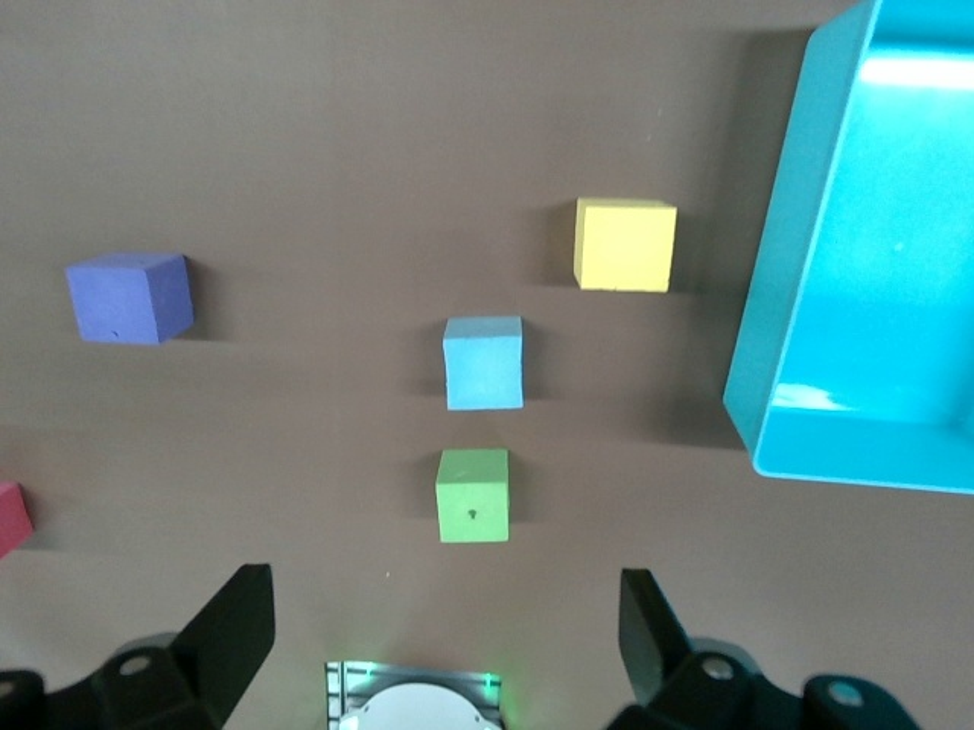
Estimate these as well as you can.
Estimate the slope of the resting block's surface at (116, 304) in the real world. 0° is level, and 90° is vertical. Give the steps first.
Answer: Normal (right, down, forward): [-0.02, 0.37, -0.93]
Up: [-0.04, 0.36, -0.93]
Result: 1°
